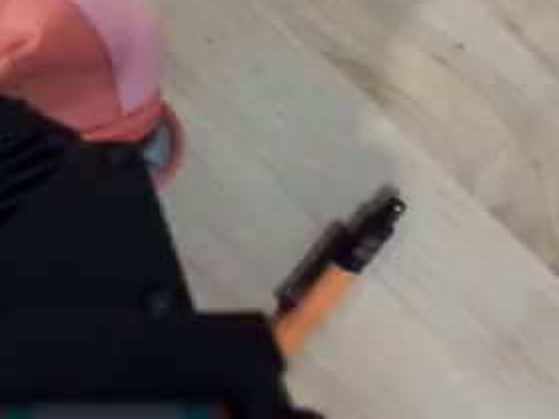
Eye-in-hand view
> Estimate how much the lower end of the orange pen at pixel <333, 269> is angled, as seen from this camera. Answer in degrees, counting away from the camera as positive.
23
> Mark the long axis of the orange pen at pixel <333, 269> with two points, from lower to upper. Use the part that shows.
<271, 343> and <397, 194>
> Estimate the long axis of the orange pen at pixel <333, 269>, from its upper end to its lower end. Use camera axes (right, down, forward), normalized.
[-0.55, 0.75, 0.37]
